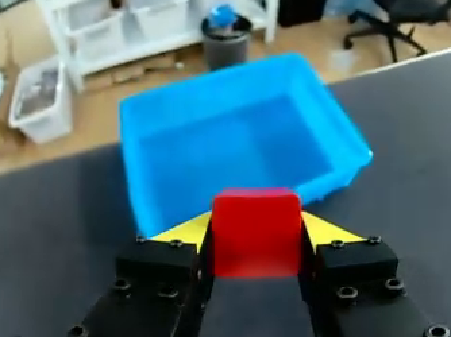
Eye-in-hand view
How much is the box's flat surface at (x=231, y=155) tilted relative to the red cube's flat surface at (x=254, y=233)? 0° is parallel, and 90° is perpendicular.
29 degrees
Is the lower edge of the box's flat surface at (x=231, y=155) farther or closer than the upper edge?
closer
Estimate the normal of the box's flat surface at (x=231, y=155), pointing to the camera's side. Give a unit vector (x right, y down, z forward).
(-0.04, -0.44, -0.90)
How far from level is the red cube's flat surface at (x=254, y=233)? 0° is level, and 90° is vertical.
31 degrees
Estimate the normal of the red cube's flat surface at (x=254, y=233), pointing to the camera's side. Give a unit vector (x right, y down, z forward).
(-0.11, 0.05, -0.99)
